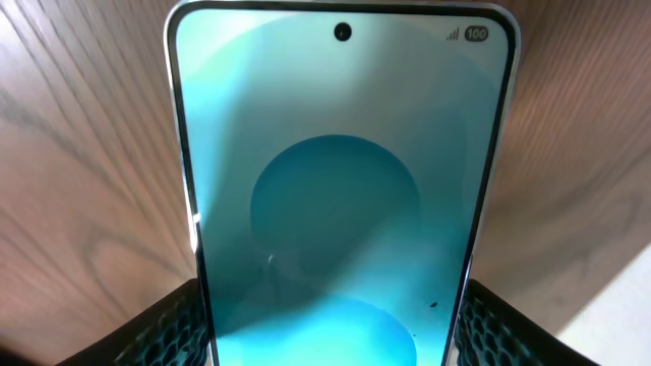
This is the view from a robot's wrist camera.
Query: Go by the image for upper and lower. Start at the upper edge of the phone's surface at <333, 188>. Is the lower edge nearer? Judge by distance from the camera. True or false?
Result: false
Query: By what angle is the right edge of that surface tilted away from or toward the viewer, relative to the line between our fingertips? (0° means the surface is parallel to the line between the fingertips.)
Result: 0 deg
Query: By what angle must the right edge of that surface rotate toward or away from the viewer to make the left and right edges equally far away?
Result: turn it 1 deg toward the viewer
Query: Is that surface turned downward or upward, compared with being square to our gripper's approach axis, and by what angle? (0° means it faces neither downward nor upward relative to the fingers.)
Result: 4 deg up
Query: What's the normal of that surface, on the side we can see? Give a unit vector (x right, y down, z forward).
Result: x=-0.01, y=0.38, z=-0.92
